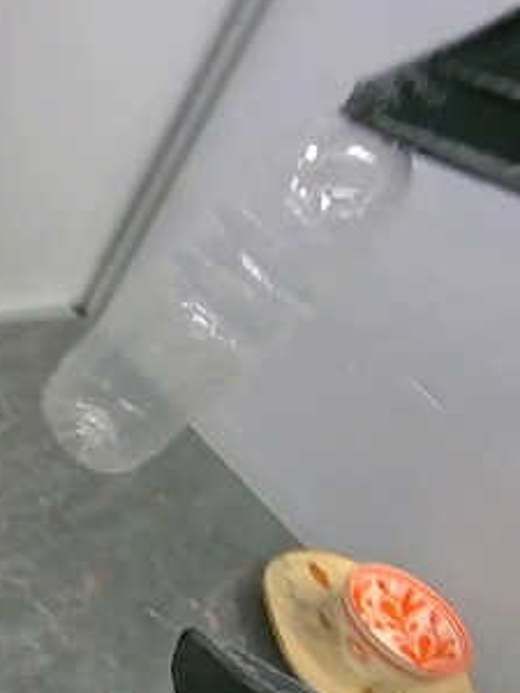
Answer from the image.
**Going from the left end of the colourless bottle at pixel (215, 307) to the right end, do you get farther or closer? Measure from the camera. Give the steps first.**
Ends: right (389, 137); left (68, 452)
Axis, left to right (right, down, forward): x=0.71, y=-0.66, z=-0.25
Result: Closer.

